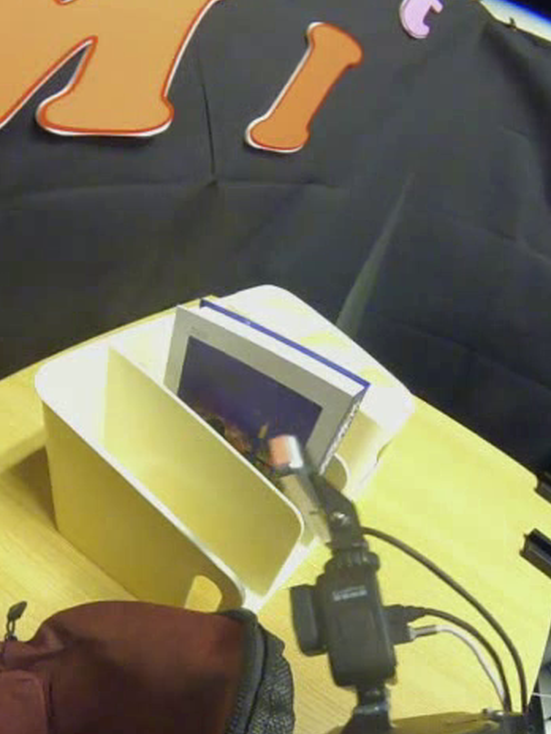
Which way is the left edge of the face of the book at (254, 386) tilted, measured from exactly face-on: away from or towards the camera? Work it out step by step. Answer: Normal (right, down, forward): x=-0.54, y=0.21, z=-0.81
Result: away
